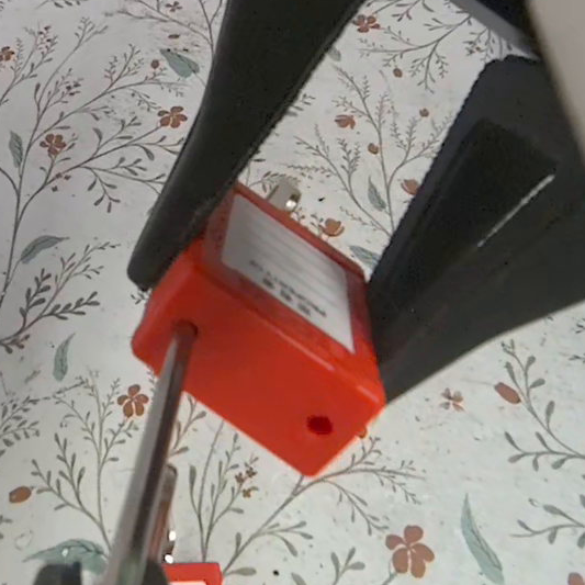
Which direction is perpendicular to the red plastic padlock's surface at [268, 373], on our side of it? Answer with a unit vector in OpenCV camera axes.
x=-0.03, y=0.48, z=-0.88
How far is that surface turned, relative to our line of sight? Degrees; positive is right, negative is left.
-4
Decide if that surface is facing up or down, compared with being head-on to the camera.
Down.
